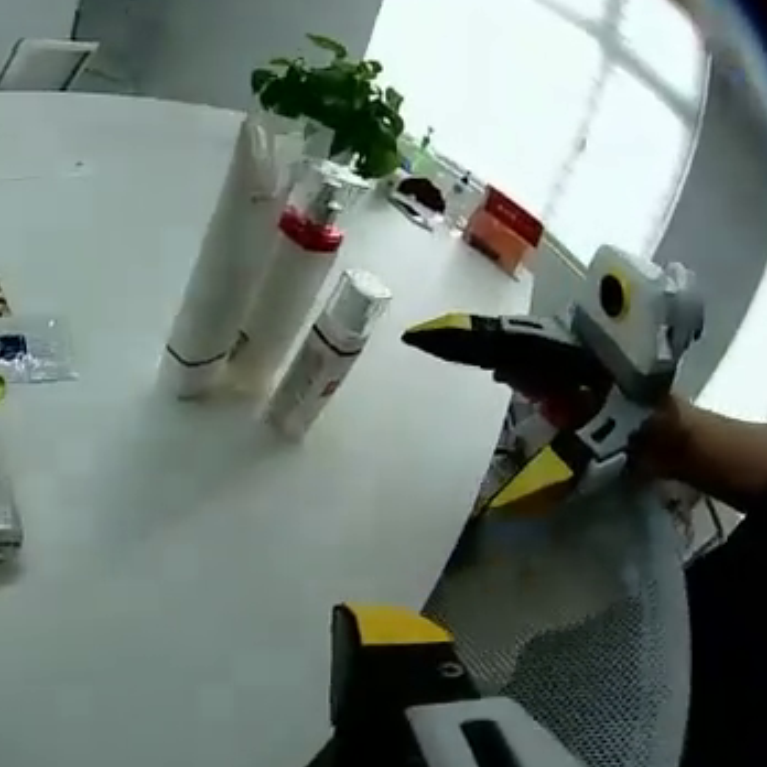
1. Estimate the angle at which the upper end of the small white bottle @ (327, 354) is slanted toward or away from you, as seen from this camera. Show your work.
Ends: upper (371, 275); lower (278, 431)
Axis, lower to upper (right, down, forward): [0.55, -0.72, -0.42]
Result: 27° toward.
